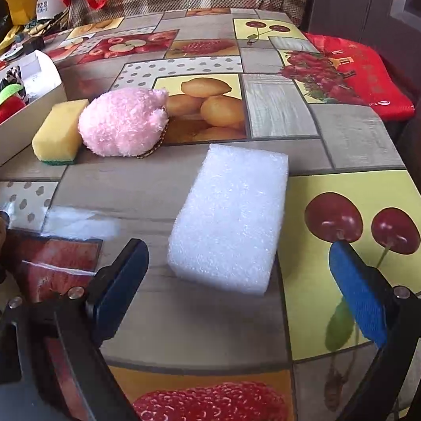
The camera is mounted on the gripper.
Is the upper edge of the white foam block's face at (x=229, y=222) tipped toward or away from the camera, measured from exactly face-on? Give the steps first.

Normal (right, down, forward): (-0.12, -0.54, -0.83)
Result: away

